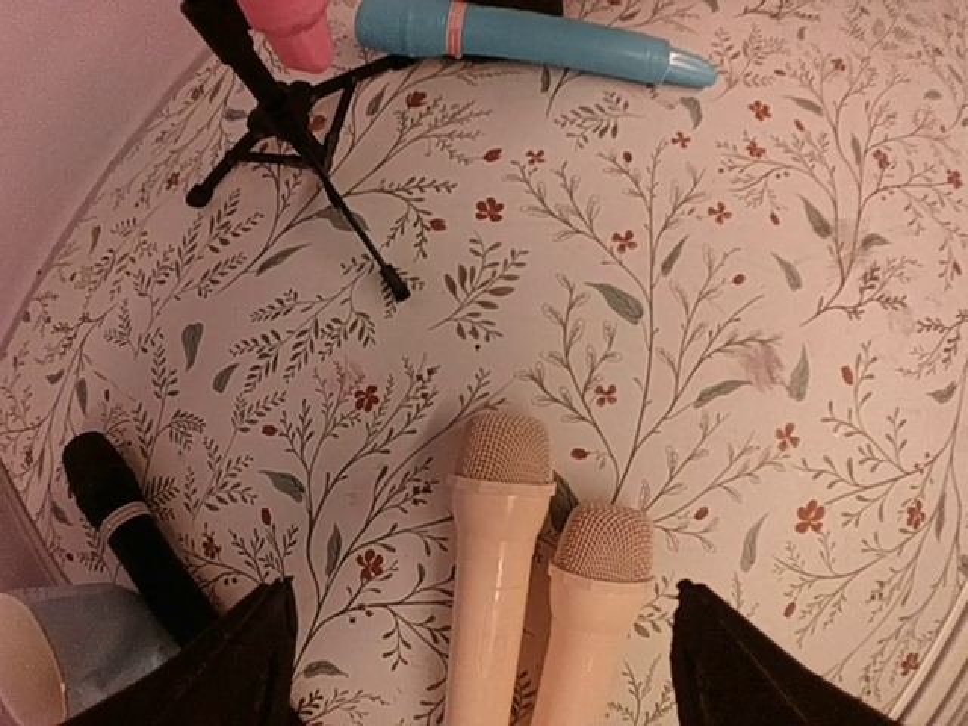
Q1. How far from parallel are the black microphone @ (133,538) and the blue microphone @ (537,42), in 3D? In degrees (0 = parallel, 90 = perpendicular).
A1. 42 deg.

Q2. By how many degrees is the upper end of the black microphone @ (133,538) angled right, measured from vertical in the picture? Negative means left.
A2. -31

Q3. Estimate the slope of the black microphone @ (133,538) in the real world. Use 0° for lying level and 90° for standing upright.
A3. 5 deg.

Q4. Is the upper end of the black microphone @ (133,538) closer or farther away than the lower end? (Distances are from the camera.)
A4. Farther away.

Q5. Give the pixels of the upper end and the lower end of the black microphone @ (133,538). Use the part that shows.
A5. (78,435) and (198,634)

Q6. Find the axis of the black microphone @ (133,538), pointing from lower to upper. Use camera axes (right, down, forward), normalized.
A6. (-0.67, -0.73, 0.16)

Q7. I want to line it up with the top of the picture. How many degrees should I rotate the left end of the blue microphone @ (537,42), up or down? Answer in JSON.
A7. {"turn": "down", "degrees": 7}

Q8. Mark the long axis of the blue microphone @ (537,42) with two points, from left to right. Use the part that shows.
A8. (355,33) and (717,74)

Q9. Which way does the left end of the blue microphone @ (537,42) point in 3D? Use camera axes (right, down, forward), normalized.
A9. (-0.99, -0.11, 0.01)

